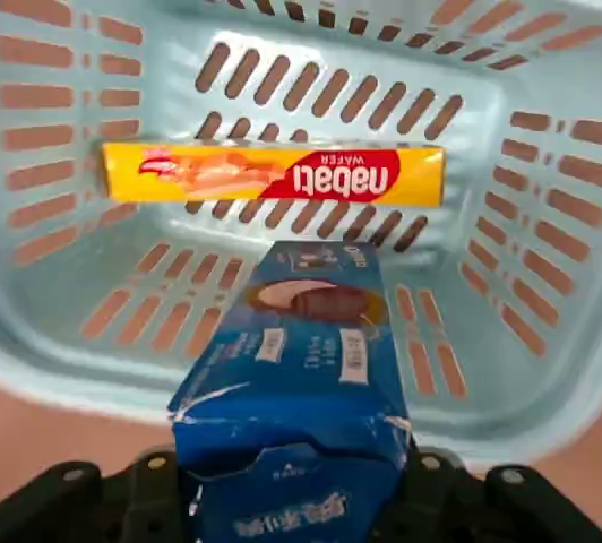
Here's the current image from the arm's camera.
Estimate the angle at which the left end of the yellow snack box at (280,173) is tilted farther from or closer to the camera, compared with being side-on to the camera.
Farther from the camera by 7 deg.
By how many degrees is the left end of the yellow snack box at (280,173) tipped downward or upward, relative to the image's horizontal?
0 deg.
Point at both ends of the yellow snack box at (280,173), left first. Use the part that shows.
(105,174) and (443,173)
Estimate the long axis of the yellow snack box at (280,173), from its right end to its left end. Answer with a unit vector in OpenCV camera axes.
[-1.00, 0.00, 0.07]
